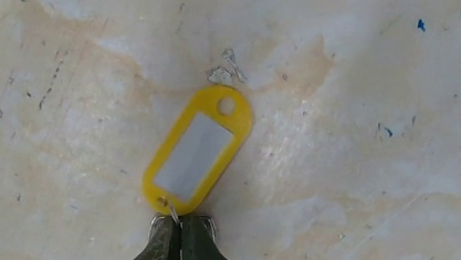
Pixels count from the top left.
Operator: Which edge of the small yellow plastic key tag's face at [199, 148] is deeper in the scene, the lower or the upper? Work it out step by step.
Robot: Normal (right, down, forward): x=0.07, y=0.24, z=-0.97
Result: the lower edge
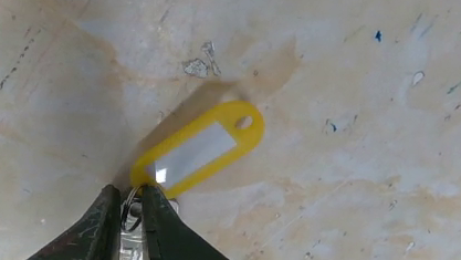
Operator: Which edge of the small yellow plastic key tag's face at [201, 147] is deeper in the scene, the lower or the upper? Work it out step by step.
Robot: Normal (right, down, forward): x=0.36, y=0.43, z=-0.83
Result: the lower edge
